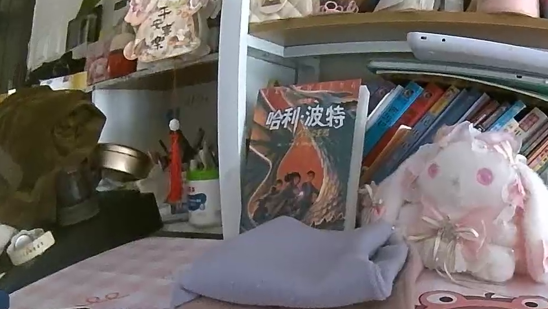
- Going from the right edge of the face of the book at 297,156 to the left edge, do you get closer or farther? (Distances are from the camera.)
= Farther
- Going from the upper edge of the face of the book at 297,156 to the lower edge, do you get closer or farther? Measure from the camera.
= Closer
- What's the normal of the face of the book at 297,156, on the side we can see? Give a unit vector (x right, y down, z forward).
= [-0.60, -0.22, -0.77]
